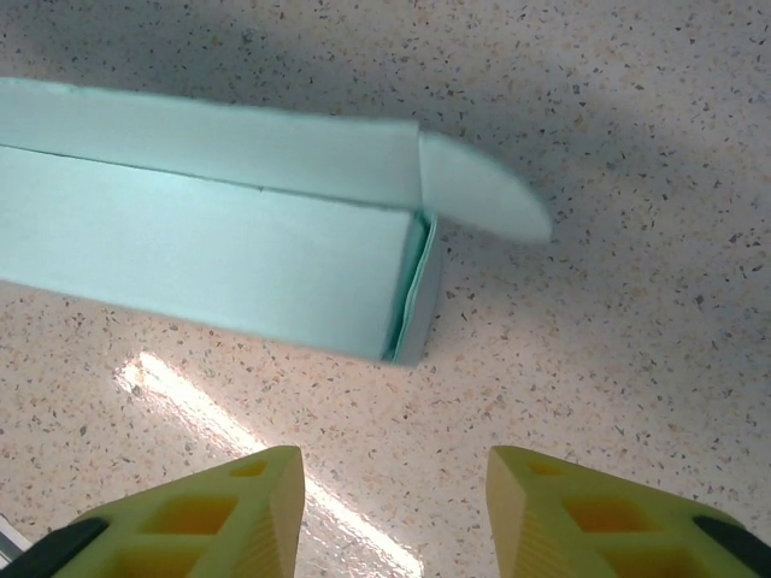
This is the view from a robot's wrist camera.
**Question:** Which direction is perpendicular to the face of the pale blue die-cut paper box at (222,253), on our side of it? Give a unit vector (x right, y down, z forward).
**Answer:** x=-0.11, y=-0.09, z=-0.99

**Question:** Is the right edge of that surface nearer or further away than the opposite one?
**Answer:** nearer

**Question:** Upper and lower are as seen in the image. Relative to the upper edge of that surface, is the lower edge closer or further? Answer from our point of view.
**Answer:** closer

